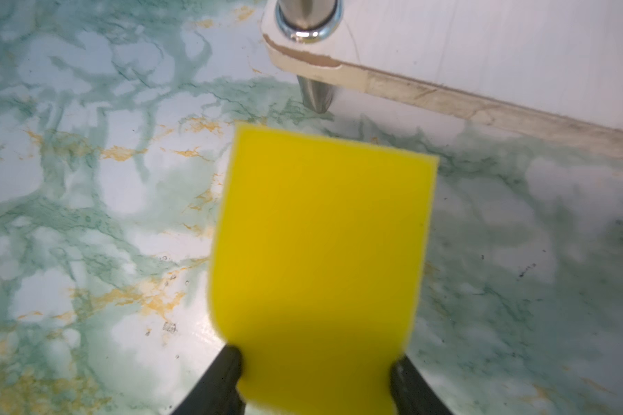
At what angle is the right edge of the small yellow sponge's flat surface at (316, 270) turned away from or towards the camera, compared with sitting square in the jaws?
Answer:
7° towards
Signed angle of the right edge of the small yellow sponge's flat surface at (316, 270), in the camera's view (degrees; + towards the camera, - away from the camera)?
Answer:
4
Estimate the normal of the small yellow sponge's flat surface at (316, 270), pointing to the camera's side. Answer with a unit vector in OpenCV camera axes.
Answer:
[-0.09, -0.05, -0.99]
